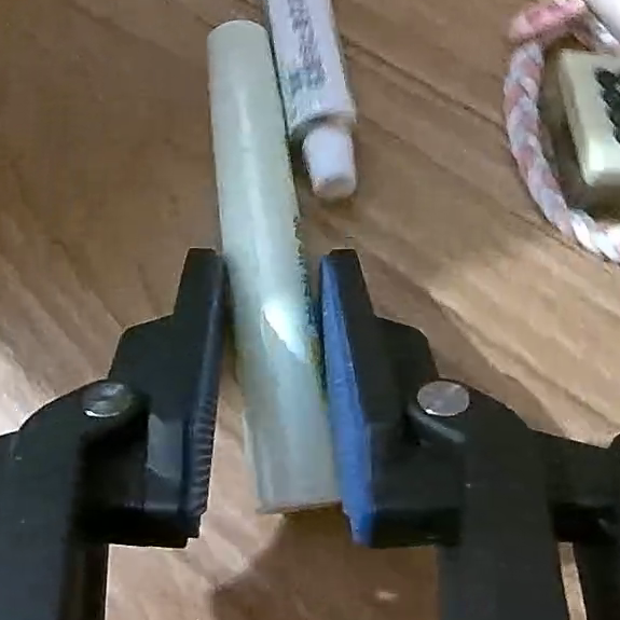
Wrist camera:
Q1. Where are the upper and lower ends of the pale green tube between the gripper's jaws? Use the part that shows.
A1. <233, 20> and <299, 511>

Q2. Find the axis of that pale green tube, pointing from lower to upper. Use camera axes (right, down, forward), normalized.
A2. [-0.15, -0.92, 0.36]

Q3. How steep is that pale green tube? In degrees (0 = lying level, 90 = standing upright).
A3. 1 degree

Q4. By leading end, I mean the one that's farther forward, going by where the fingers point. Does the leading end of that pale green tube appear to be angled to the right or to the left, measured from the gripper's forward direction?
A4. Left

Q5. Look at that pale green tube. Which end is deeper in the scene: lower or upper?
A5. Upper

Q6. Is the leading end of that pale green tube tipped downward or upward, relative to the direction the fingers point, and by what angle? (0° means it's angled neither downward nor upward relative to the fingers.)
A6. Up by 36 degrees

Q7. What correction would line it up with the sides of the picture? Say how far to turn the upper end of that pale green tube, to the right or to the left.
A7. Turn it right by 8 degrees

